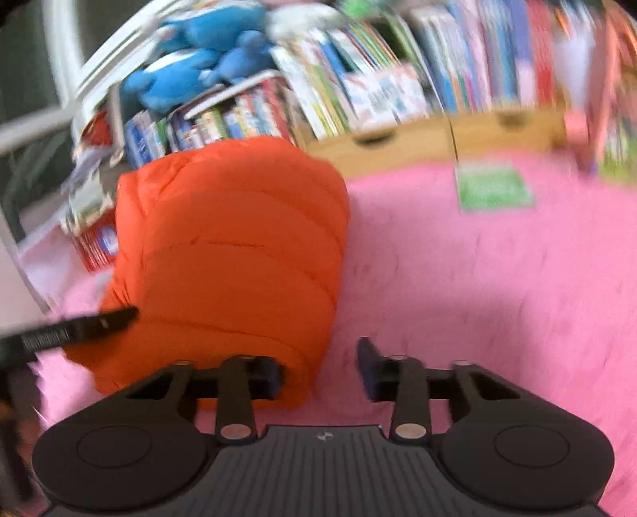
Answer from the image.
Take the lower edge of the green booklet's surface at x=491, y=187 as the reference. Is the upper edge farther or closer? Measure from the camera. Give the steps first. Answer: Normal (right, down, forward): [-0.32, -0.82, -0.48]
Result: farther
